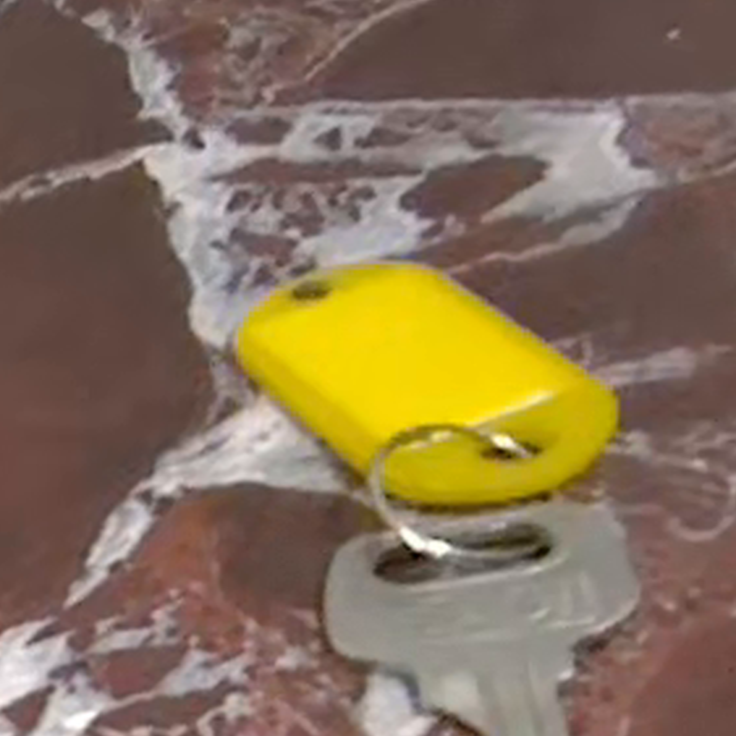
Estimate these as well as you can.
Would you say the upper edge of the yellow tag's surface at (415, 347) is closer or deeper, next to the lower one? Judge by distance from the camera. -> Deeper.
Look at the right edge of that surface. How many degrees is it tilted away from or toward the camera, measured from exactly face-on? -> Away by 1 degree.
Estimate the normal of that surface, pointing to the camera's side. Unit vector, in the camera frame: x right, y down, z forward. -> (0.00, -0.85, -0.53)
